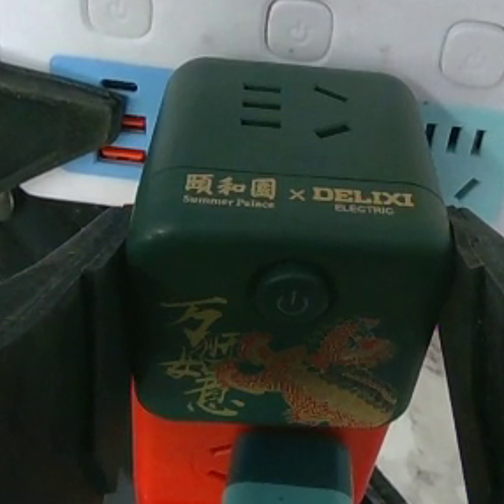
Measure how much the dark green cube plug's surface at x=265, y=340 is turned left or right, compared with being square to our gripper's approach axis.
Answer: right by 2 degrees
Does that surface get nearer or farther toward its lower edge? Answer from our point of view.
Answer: farther
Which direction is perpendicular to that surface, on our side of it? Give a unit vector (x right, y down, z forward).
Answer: [-0.04, 0.65, -0.76]
